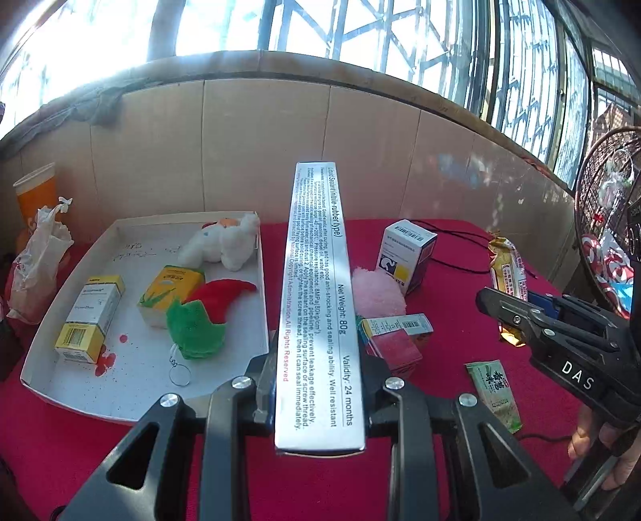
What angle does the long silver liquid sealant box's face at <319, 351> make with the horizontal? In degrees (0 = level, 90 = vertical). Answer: 16°
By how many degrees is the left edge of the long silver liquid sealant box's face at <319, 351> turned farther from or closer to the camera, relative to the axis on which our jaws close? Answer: 2° farther from the camera
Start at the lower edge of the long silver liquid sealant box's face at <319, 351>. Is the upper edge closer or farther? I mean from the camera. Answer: farther
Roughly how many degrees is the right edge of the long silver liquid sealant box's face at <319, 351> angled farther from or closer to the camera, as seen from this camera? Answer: 0°
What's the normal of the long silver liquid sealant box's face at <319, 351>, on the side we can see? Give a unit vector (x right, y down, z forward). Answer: [0.00, -0.65, -0.76]
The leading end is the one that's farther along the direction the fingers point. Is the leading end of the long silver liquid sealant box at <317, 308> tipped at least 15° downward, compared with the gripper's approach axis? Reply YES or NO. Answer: NO
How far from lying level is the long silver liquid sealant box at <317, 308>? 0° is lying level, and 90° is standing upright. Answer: 15°
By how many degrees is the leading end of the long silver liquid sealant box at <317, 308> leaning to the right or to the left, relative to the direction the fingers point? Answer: 1° to the right
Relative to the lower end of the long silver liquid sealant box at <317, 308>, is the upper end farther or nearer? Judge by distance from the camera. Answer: farther
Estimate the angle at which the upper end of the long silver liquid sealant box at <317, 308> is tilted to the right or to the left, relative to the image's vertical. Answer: 0°
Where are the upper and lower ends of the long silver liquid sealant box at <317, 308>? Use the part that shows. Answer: <318, 162> and <316, 454>
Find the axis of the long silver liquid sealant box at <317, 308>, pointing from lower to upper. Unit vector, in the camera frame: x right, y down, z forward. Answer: [0.00, -0.76, 0.65]
